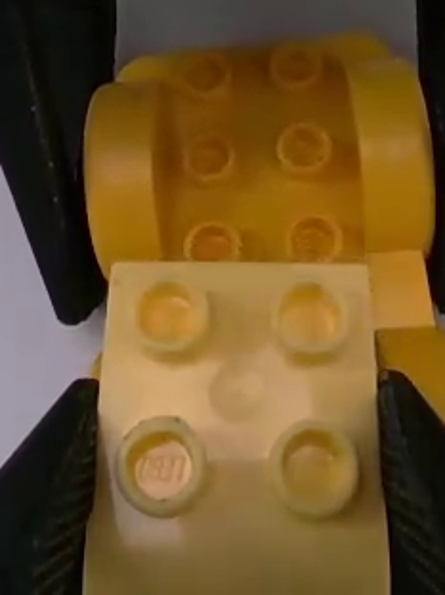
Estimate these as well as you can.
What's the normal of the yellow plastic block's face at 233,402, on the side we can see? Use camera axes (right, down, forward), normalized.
[-0.03, -0.28, -0.96]
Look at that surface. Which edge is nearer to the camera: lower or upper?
lower
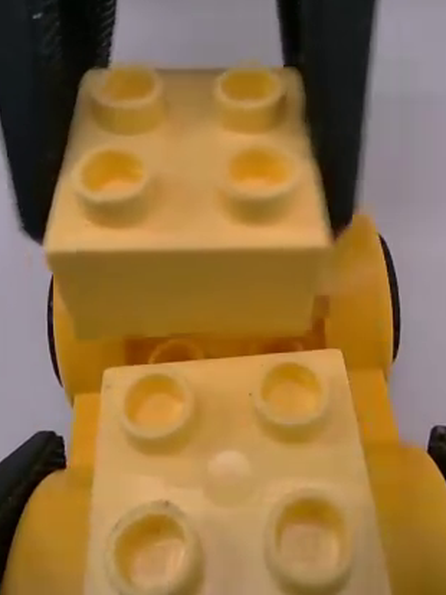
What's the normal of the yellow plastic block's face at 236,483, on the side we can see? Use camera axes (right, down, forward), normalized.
[-0.07, -0.57, -0.82]
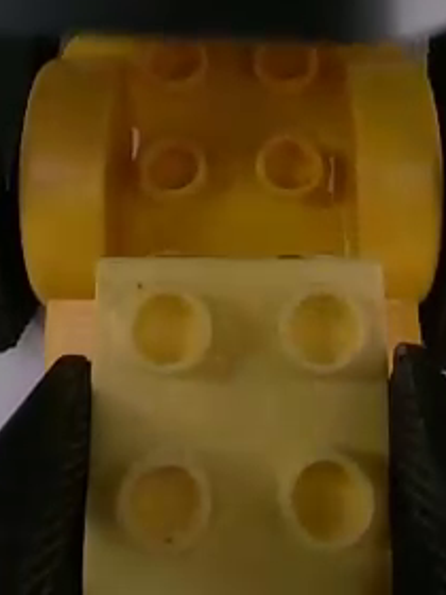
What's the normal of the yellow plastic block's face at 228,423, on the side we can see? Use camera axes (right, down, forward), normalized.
[0.02, -0.14, -0.99]
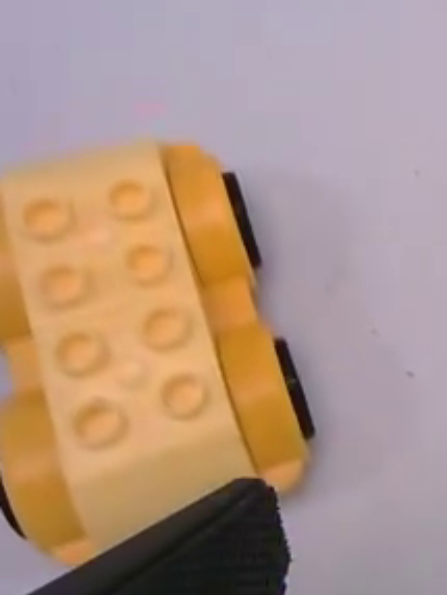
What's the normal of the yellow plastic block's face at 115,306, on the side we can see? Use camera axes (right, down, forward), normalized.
[-0.12, -0.27, -0.95]
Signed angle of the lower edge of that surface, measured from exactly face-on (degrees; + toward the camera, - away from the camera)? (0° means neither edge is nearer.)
16
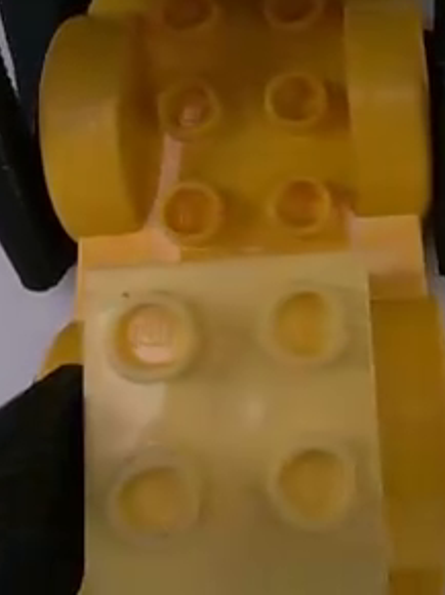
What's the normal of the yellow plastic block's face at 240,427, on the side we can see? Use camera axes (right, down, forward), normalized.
[-0.12, -0.05, -0.99]
